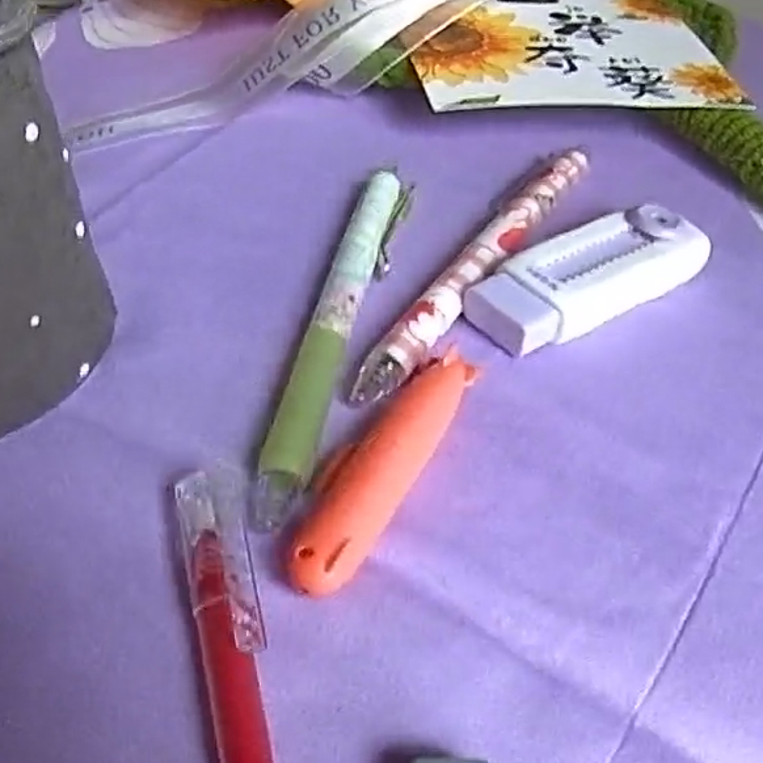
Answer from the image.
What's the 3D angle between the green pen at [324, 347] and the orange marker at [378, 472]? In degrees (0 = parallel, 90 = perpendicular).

16°

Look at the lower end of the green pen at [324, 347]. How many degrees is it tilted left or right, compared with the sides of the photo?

19° left

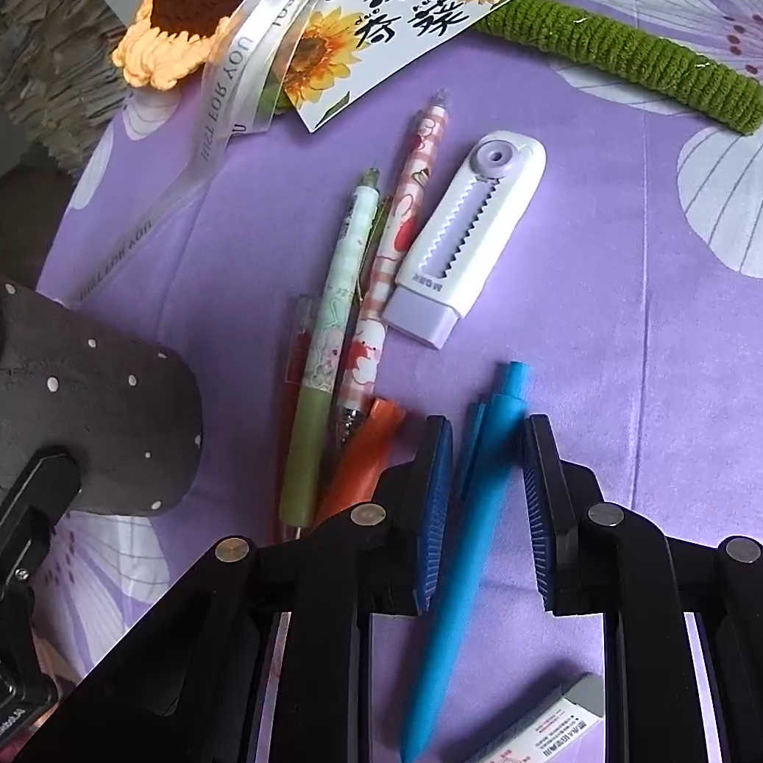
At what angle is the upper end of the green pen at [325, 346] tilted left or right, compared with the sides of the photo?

13° right

